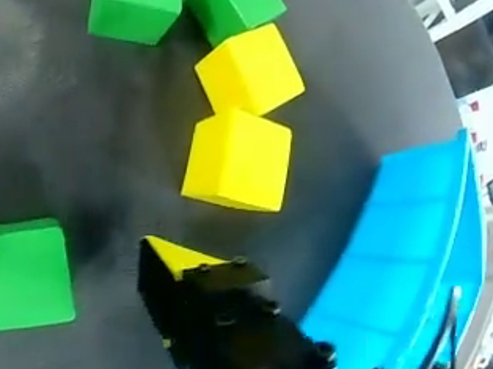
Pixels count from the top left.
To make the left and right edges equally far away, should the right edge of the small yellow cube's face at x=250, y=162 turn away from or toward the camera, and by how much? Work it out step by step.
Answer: Normal (right, down, forward): [0.52, 0.02, -0.86]
Result: Turn it toward the camera by 32°.
